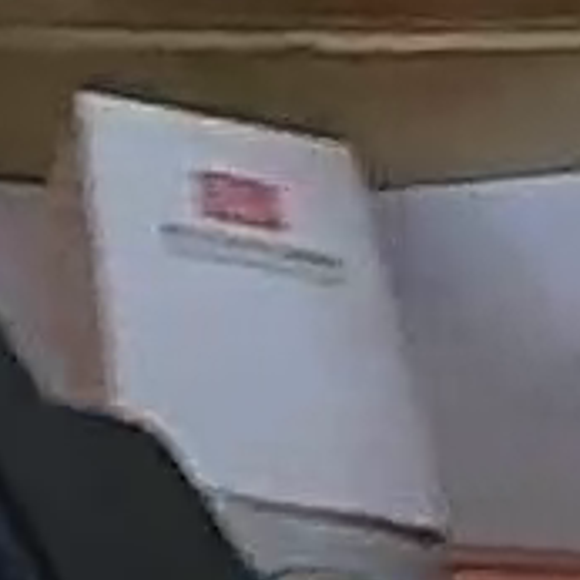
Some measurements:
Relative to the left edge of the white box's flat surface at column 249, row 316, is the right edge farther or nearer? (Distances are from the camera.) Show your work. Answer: Normal (right, down, forward): (0.36, -0.77, -0.53)
Result: farther
